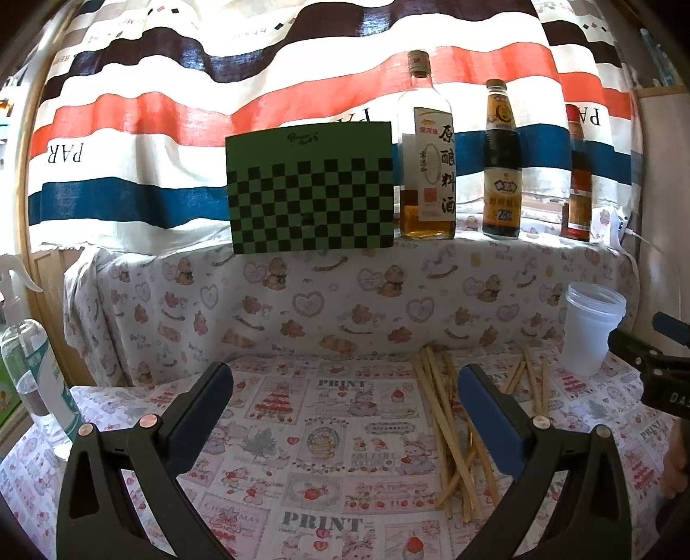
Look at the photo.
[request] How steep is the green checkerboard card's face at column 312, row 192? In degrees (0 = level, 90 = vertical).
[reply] 86 degrees
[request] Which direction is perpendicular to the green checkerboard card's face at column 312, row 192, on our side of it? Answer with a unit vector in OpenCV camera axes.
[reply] x=-0.01, y=0.34, z=-0.94
